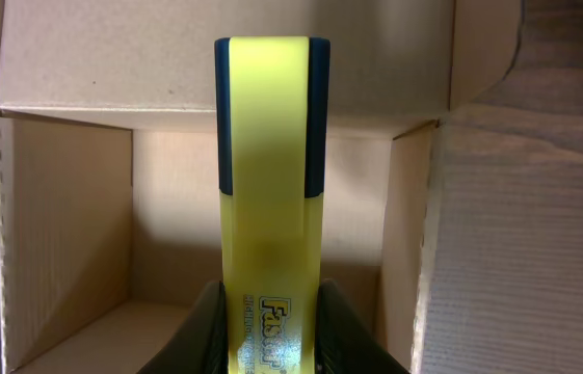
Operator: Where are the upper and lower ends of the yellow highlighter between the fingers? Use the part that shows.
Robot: (267, 36) and (272, 373)
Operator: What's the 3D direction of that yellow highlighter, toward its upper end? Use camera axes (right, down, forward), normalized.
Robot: x=0.00, y=-0.97, z=-0.22
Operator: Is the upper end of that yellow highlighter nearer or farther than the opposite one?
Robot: Nearer.
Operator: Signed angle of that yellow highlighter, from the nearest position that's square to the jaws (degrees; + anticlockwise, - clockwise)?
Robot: 1
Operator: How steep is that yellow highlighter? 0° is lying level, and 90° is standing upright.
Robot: 7°.
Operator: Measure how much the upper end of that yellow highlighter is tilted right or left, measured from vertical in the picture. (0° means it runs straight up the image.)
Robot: 1° left.
